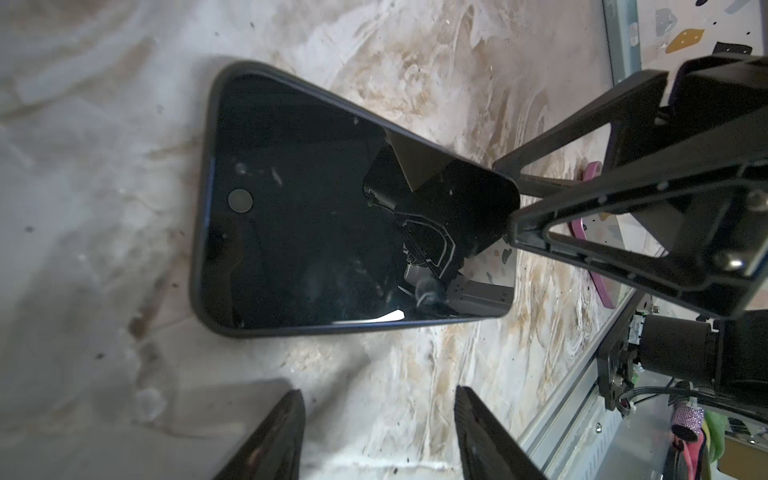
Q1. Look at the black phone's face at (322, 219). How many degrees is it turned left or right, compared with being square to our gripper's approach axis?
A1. 32 degrees right

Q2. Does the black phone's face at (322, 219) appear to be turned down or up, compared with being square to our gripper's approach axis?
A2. up

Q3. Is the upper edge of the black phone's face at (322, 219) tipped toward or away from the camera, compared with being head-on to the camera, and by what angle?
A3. 4 degrees away from the camera

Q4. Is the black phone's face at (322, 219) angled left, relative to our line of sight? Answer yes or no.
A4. no

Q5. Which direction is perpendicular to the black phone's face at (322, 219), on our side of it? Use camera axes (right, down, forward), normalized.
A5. x=0.53, y=0.01, z=-0.85

